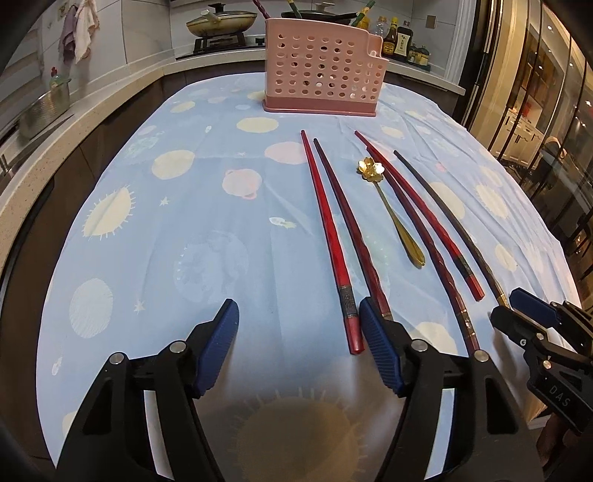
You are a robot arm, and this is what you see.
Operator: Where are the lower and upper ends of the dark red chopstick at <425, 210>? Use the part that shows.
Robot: <481, 299> and <355, 131>
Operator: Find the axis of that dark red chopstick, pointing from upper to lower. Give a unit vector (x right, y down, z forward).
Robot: [0.27, 0.77, -0.57]
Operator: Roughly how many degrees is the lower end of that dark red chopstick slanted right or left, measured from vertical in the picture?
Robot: right by 37°
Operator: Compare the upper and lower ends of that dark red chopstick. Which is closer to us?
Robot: lower
